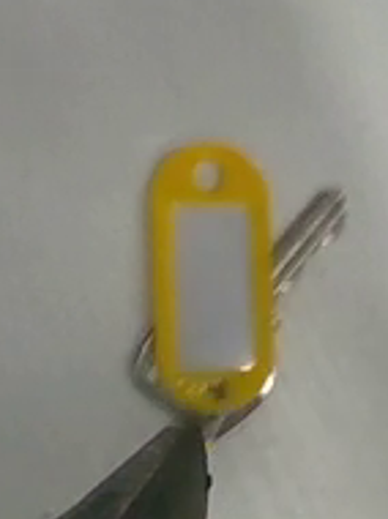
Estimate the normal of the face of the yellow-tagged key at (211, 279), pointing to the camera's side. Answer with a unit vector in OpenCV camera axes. x=0.24, y=-0.03, z=-0.97
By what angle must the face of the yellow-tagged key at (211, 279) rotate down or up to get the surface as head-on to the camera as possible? turn it 1 degree down
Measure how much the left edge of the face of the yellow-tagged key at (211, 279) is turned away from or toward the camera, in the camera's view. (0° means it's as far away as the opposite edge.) 15 degrees toward the camera
